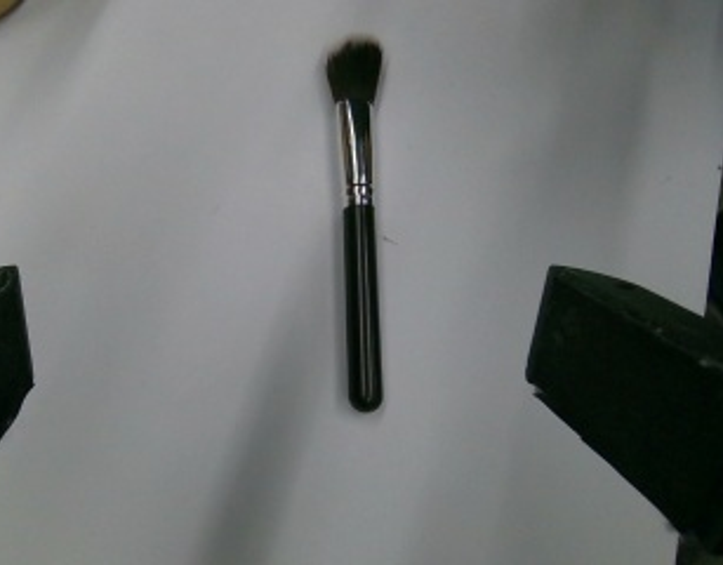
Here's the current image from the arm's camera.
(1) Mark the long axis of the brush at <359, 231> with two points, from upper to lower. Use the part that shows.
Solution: <352, 42> and <366, 410>
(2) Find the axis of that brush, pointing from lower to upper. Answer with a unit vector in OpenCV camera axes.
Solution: (-0.03, -0.96, 0.27)
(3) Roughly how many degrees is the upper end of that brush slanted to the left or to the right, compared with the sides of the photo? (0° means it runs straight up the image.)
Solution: Left by 2°.
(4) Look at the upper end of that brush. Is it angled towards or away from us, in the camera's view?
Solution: Away.
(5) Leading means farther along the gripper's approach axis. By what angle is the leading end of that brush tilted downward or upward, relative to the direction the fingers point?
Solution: Up by 57°.
